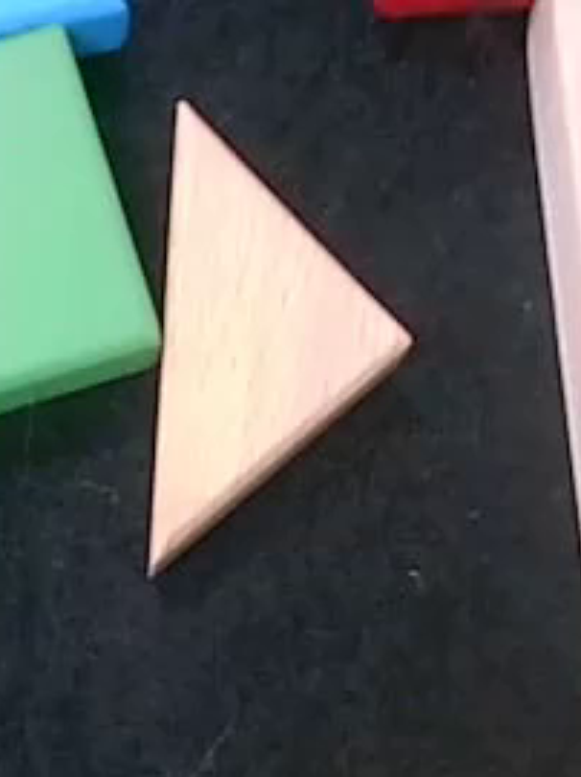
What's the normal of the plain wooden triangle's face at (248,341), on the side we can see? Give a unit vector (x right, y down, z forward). [0.12, -0.32, -0.94]
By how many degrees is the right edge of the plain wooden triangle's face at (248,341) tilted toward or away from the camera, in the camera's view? 6 degrees away
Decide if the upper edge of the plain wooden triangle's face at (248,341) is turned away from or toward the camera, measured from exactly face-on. Away
